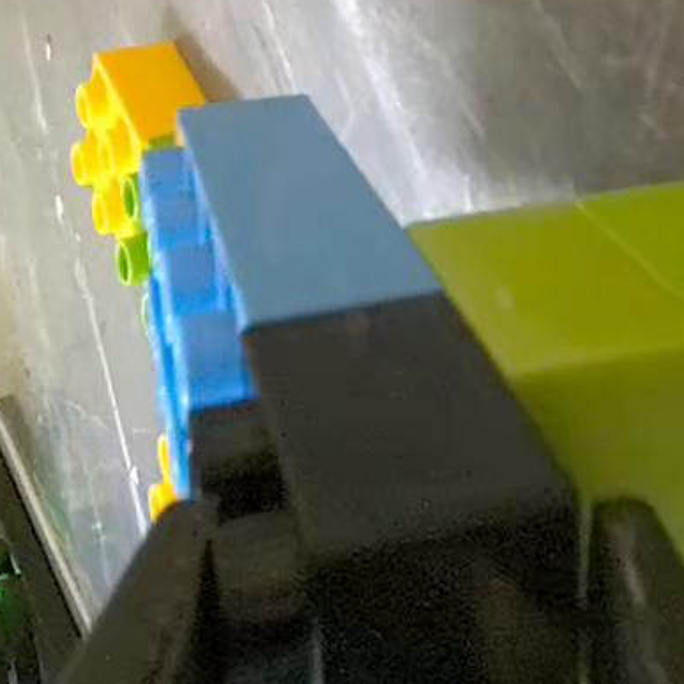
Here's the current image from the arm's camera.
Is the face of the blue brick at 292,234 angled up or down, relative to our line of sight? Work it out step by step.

Normal (right, down, forward): x=-0.05, y=-0.87, z=-0.48
Result: up

